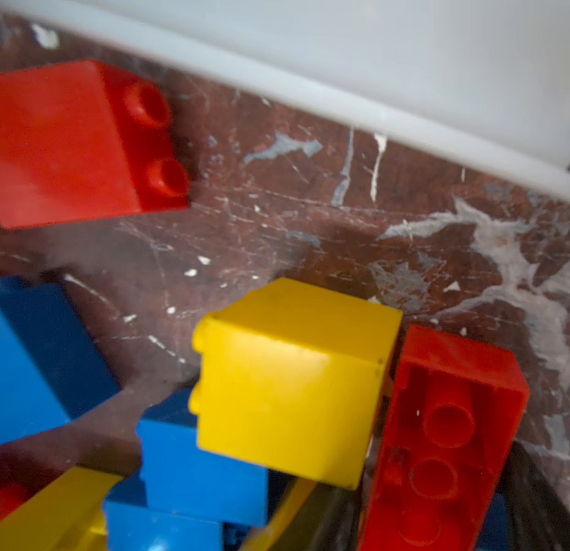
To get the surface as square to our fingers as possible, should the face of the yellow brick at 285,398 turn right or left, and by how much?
turn it 3 degrees right
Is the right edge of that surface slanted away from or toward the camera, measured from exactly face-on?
toward the camera
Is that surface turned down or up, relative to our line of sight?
down
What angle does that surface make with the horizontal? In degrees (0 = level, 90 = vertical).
1 degree
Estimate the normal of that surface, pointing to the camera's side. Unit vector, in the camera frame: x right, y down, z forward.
x=-0.45, y=0.24, z=-0.86
